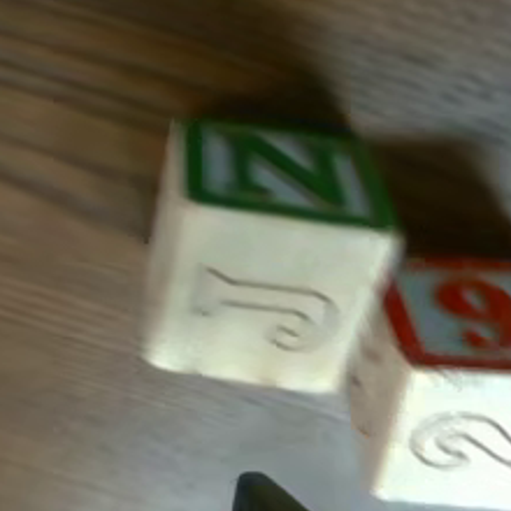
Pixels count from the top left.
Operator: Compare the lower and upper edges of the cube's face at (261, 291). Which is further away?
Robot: lower
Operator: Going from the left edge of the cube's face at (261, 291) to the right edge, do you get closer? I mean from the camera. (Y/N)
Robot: N
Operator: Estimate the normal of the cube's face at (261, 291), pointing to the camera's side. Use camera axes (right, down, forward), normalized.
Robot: (0.12, 0.53, -0.84)
